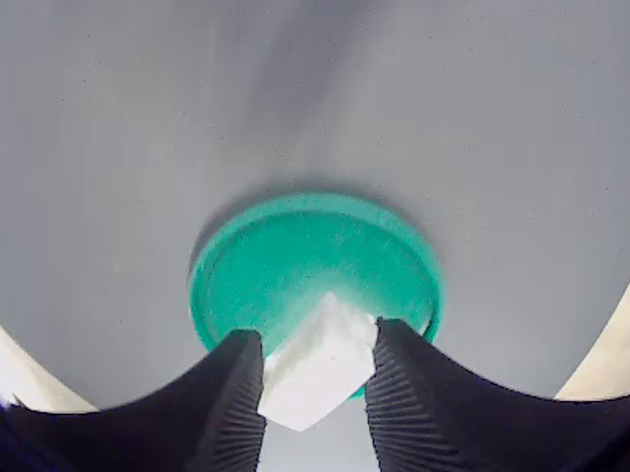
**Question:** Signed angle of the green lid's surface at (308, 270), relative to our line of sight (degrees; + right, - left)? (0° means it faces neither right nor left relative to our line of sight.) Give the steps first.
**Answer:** Normal (right, down, forward): x=-0.02, y=0.22, z=-0.97
Result: -2

